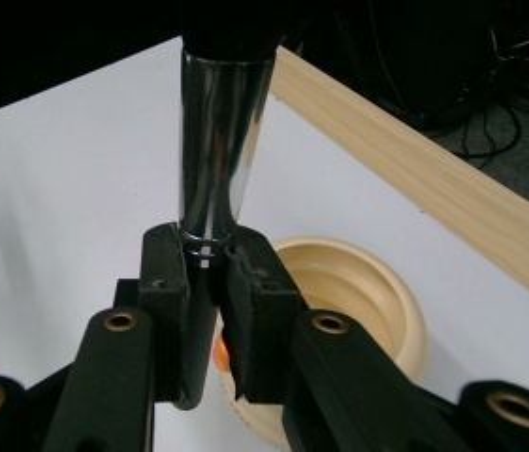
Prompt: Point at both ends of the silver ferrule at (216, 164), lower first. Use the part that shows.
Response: (203, 266) and (230, 53)

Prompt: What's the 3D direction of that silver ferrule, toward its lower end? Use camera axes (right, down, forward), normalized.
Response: [-0.18, 0.73, 0.66]

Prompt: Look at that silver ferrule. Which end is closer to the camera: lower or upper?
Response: The upper end

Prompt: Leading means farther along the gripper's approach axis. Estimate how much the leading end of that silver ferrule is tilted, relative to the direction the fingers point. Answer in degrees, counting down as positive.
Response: 65

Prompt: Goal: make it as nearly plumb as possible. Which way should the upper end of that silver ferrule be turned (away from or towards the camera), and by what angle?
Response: Turn it towards the camera by 10 degrees

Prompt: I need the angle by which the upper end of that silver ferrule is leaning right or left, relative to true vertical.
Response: Right by 9 degrees

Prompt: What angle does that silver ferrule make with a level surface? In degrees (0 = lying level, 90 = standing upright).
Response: 77 degrees

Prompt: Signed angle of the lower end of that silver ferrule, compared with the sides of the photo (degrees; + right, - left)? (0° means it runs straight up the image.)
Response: -7

